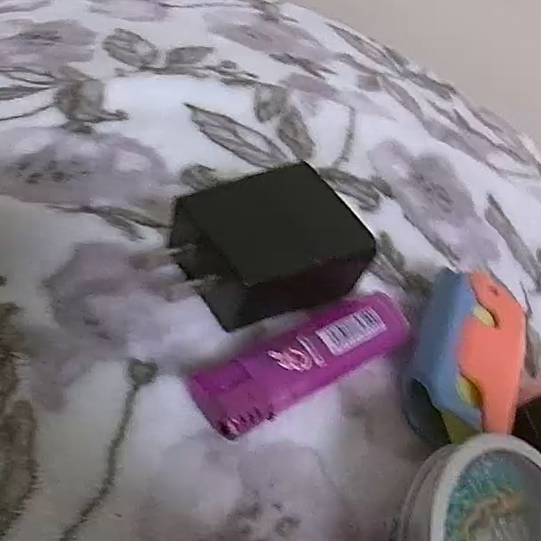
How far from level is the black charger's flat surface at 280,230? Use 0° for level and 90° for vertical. 7°
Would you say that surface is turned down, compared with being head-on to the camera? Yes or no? No
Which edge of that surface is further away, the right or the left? Right
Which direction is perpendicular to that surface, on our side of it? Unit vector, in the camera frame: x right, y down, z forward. x=0.25, y=-0.57, z=-0.78
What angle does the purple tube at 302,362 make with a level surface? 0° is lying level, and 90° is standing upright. 2°
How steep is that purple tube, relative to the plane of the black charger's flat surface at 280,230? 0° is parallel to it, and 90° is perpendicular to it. 5°
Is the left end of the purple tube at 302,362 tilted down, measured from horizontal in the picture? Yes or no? Yes
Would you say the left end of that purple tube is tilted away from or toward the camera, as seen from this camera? Toward
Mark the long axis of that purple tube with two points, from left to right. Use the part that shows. 201,415 and 402,310
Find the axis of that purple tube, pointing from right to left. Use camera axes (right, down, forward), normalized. x=-0.74, y=0.32, z=-0.59
